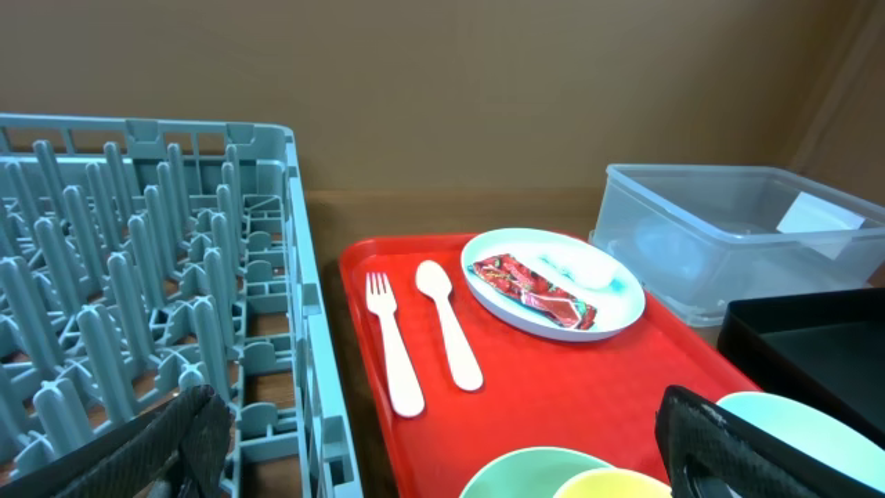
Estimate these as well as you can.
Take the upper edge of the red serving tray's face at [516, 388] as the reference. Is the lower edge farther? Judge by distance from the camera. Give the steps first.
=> Normal (right, down, forward): x=0.14, y=-0.85, z=-0.50
Result: No.
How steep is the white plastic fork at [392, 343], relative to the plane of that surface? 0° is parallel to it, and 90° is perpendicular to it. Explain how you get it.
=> Ends: upper [374, 272]; lower [411, 416]
Axis, lower to upper (right, down, forward): x=-0.27, y=-0.52, z=0.81
Other normal: x=0.14, y=-0.85, z=-0.50
Result: 0 deg.
